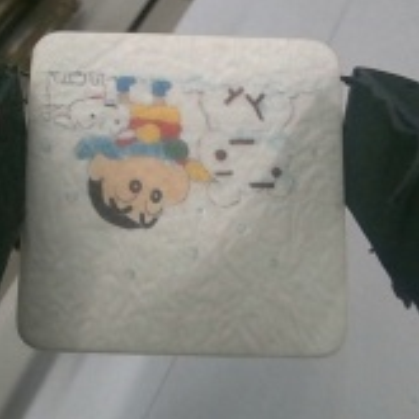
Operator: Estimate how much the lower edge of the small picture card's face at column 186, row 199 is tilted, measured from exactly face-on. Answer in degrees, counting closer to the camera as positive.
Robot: 2
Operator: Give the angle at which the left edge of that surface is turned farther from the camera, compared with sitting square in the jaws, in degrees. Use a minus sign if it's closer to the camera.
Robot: 2
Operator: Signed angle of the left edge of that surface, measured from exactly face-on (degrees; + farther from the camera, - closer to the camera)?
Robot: -2
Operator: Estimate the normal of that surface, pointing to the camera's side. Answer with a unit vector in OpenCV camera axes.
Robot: (0.08, -0.02, -1.00)
